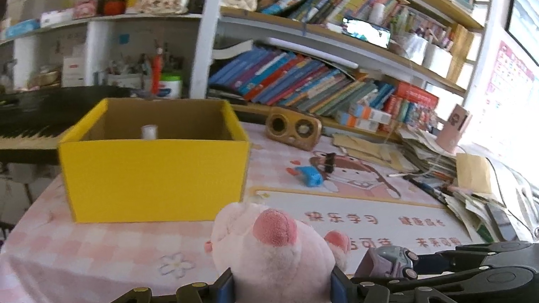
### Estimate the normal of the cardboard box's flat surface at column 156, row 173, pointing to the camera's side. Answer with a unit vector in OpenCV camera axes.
(0.28, 0.43, -0.86)

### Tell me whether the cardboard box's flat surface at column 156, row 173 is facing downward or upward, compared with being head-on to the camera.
down

